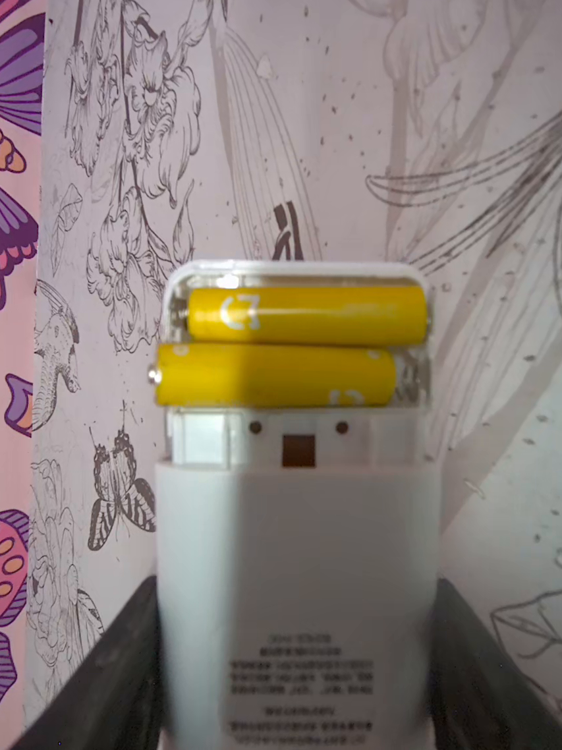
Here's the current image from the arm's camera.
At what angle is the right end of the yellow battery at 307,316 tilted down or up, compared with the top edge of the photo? 0 degrees.
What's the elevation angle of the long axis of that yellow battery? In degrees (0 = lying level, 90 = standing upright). 45 degrees.
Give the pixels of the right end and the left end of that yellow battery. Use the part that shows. 427,315 and 187,317
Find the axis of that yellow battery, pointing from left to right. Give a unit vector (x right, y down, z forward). (1.00, -0.01, -0.01)
